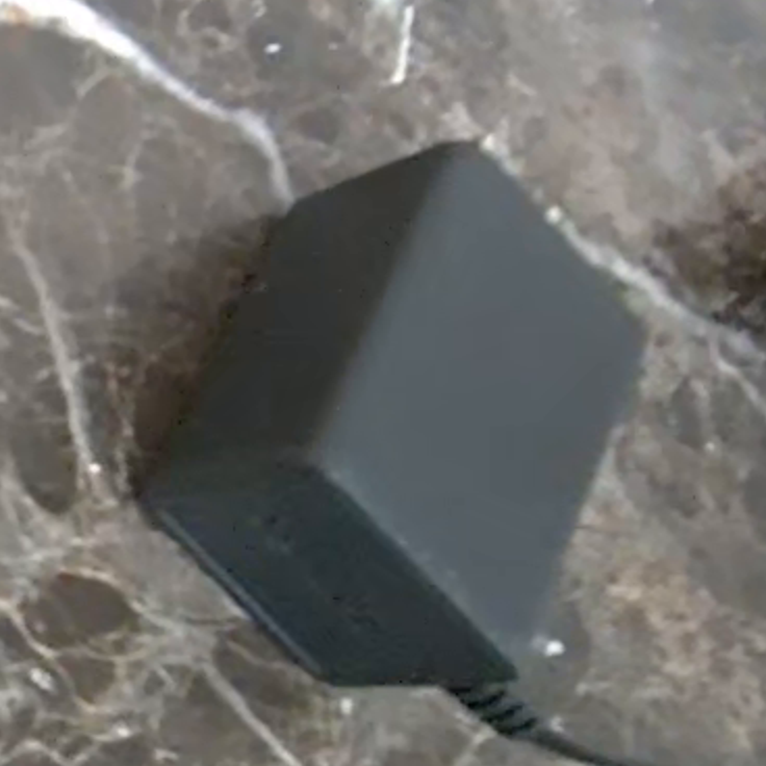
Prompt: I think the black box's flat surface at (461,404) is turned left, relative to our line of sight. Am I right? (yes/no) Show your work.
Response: Normal (right, down, forward): x=0.77, y=-0.19, z=-0.61
Result: No

